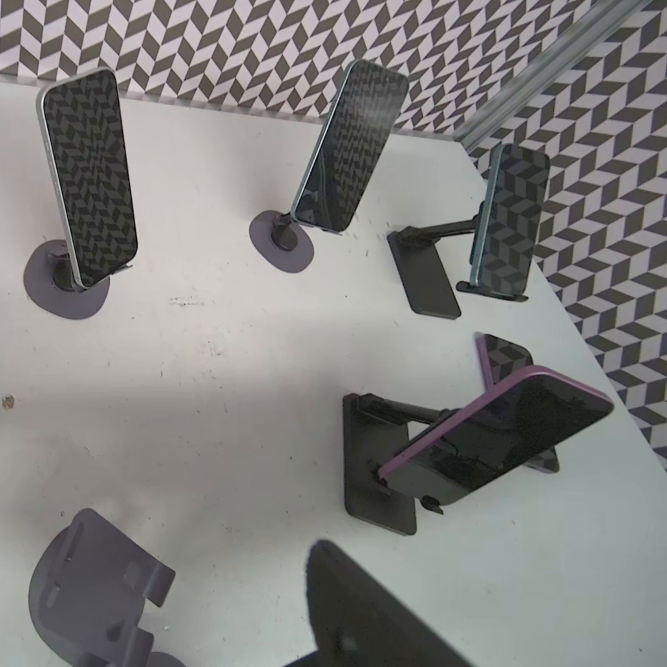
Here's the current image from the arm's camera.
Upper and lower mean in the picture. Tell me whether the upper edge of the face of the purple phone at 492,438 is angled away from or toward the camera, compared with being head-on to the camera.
Toward the camera
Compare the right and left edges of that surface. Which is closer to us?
The left edge
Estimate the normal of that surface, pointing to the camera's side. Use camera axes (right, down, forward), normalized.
x=0.23, y=0.65, z=-0.72
